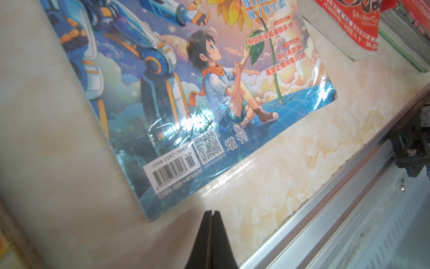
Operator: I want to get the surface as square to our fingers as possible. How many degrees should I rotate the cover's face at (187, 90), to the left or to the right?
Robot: Turn it to the left by 23°
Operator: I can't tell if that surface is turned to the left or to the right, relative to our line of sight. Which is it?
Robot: To the right
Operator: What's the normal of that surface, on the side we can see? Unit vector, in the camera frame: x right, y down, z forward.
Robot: x=0.36, y=-0.03, z=-0.93
